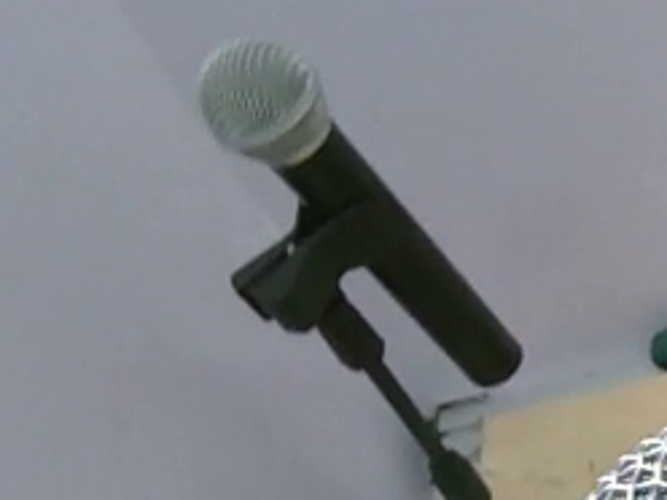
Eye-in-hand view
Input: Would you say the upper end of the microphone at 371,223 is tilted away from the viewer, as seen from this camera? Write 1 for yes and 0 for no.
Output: 0
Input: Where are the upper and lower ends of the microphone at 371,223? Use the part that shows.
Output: 217,48 and 509,378
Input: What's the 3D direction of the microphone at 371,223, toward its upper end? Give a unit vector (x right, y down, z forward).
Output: [-0.53, -0.60, -0.60]
